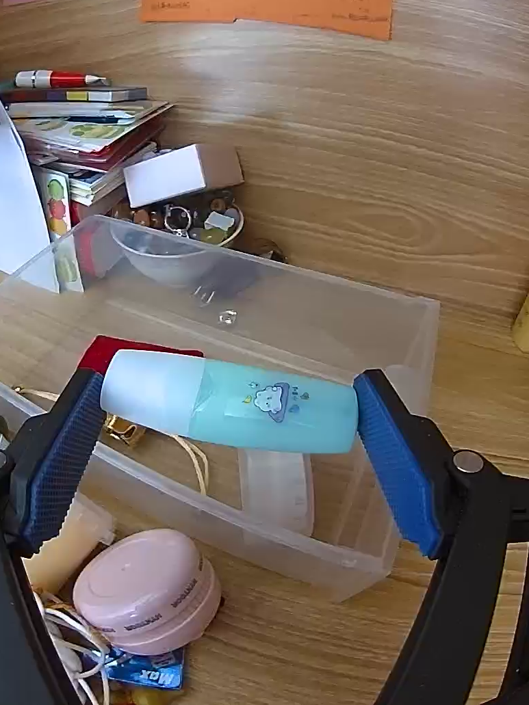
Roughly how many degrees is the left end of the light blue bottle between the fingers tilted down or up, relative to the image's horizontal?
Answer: Up by 10°.
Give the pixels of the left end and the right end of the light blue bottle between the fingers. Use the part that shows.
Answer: (103, 377) and (359, 424)
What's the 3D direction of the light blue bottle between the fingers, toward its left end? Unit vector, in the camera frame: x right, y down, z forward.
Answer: (-0.98, -0.17, -0.03)
